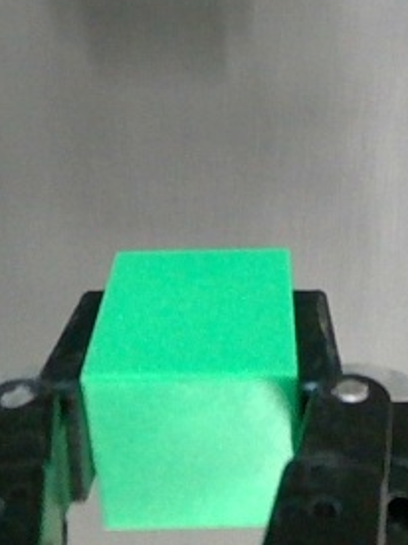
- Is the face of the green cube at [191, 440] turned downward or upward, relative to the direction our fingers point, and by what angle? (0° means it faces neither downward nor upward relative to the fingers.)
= 16° downward
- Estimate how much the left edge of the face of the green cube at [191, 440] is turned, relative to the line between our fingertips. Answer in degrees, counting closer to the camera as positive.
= 1
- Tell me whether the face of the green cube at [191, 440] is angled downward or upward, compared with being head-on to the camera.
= downward
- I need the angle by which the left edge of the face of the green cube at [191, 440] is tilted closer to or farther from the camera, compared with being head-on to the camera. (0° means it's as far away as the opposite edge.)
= 3° farther from the camera
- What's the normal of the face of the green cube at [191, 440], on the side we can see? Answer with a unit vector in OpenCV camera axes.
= (-0.03, 0.57, -0.82)
